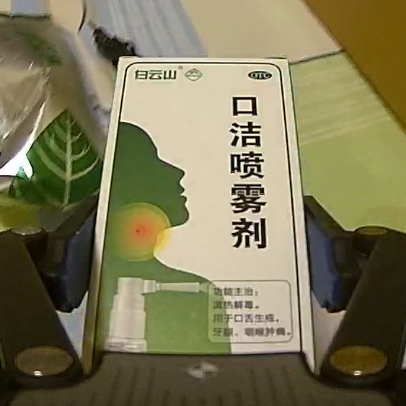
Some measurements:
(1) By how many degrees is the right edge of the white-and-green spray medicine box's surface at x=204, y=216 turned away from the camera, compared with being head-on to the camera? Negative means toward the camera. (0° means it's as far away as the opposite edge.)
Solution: -1
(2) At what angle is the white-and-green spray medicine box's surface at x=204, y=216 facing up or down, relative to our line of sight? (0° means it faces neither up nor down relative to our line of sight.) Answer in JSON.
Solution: {"direction": "up", "degrees": 26}
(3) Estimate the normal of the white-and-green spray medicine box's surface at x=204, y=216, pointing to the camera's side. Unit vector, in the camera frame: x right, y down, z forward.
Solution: x=-0.01, y=-0.46, z=-0.89
